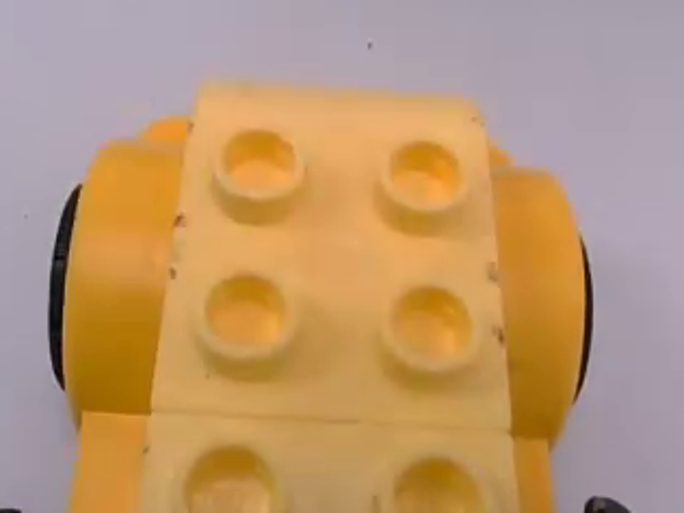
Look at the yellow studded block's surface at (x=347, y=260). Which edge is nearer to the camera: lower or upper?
Lower.
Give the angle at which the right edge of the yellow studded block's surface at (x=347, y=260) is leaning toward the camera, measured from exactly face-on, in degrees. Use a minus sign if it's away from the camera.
-8
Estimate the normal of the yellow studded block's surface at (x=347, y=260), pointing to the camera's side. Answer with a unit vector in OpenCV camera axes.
(0.12, -0.40, -0.91)
